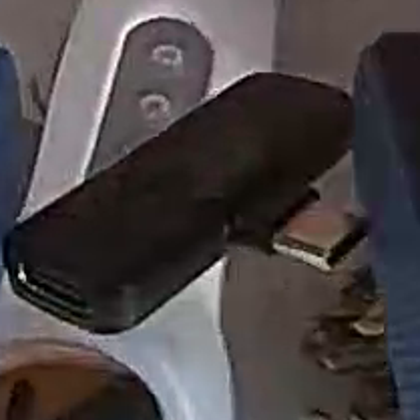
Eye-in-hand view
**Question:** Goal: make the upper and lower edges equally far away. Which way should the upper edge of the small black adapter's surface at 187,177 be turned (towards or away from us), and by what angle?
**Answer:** turn it towards us by 37°

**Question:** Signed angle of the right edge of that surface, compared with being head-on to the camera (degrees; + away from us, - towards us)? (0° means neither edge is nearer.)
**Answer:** -2

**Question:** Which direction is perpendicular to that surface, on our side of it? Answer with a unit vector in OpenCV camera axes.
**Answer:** x=-0.01, y=-0.58, z=-0.81

